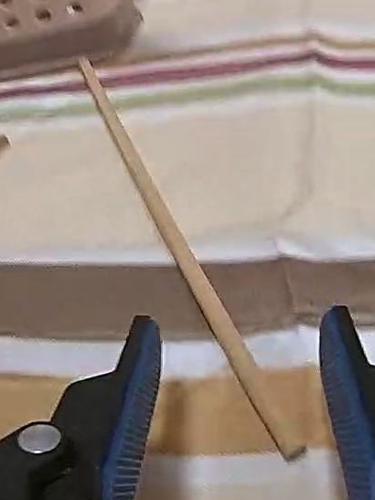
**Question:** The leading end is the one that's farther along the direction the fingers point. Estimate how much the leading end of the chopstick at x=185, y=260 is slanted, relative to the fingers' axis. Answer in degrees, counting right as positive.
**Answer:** -27

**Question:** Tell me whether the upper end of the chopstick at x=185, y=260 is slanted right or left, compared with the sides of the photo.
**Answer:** Left.

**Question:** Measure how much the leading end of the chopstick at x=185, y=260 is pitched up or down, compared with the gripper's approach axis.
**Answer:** 24° up.

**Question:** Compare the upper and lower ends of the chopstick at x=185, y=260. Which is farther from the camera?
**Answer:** The upper end.

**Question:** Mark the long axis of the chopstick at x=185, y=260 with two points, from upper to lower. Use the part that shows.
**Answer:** x=80, y=58 and x=297, y=457

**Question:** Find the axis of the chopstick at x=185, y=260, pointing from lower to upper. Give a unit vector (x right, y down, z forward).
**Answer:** x=-0.36, y=-0.64, z=0.68

